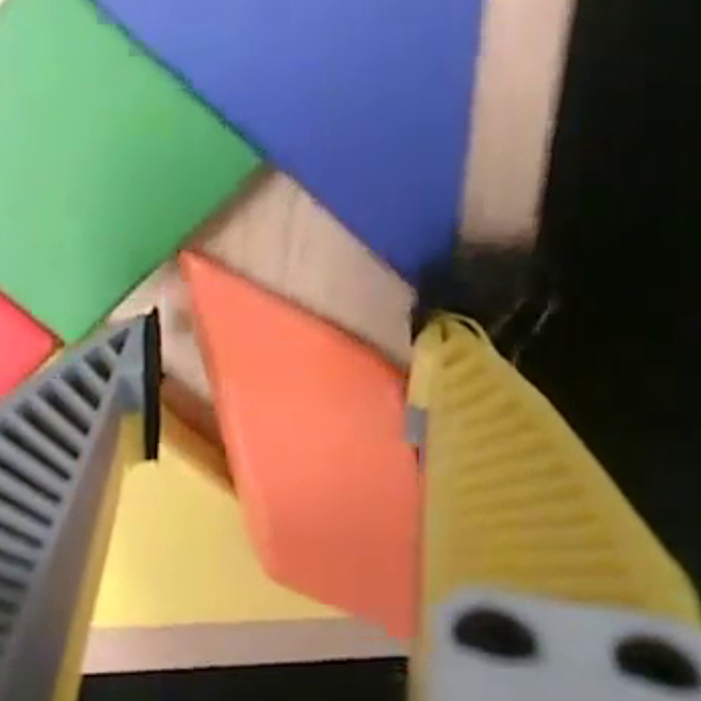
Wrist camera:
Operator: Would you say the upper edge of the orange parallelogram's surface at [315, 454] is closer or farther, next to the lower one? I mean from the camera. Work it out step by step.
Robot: Normal (right, down, forward): [0.17, 0.50, -0.85]
Result: closer
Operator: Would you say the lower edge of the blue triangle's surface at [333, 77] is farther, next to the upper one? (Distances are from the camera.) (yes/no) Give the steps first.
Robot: Normal (right, down, forward): [0.18, 0.54, -0.83]
Result: yes
